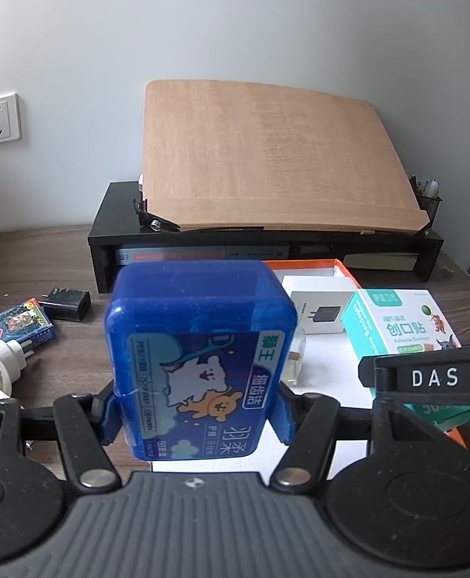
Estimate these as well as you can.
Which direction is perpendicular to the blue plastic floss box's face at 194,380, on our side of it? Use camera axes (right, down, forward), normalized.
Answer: [0.19, 0.50, -0.85]
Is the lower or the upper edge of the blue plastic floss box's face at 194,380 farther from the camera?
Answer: the lower edge
